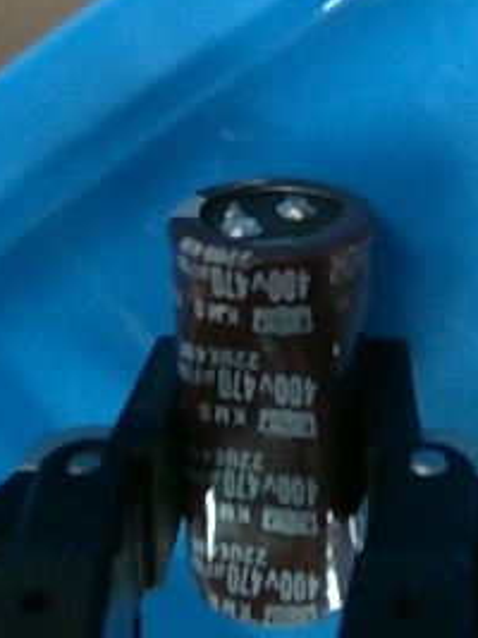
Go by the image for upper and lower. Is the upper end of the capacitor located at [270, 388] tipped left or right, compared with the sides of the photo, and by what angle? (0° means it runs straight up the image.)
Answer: 0 degrees
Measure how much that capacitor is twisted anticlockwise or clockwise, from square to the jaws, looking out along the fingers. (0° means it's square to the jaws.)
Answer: clockwise by 2 degrees
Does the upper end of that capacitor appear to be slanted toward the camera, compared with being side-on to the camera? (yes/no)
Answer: yes
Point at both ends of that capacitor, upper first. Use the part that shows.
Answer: [269, 179] and [271, 626]
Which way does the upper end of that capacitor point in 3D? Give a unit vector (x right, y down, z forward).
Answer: x=-0.02, y=-0.93, z=-0.37
